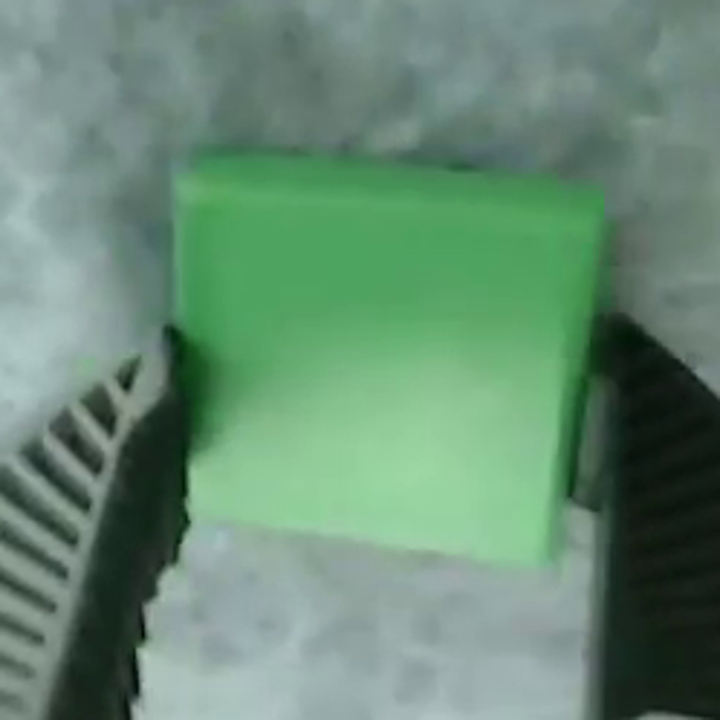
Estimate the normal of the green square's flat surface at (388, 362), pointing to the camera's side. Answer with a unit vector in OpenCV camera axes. (-0.10, 0.48, -0.87)
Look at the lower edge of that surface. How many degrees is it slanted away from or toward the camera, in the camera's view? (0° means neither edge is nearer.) 29° away
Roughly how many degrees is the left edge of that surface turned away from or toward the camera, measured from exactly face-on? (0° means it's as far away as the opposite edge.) 5° away
